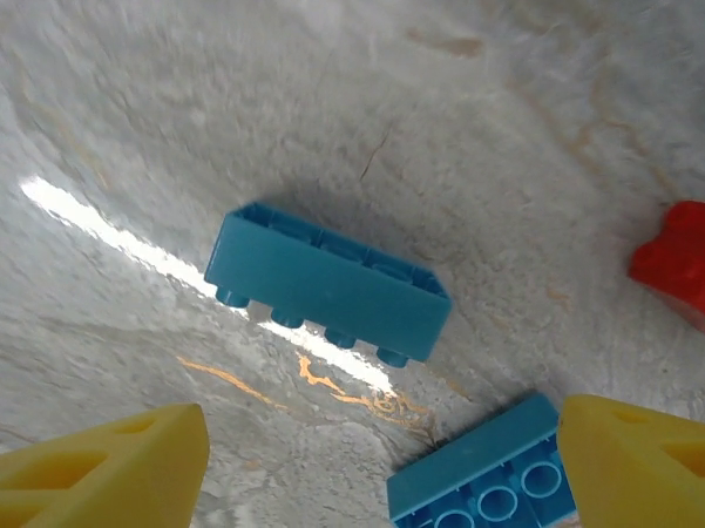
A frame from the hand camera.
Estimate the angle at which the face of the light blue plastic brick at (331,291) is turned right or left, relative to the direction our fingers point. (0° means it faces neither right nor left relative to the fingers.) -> 3° right
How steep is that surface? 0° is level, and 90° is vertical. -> 1°
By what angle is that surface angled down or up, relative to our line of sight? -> 17° down
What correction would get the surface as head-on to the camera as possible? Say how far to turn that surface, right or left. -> turn it 3° right
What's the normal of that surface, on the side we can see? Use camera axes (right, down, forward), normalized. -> [0.00, 0.24, -0.97]
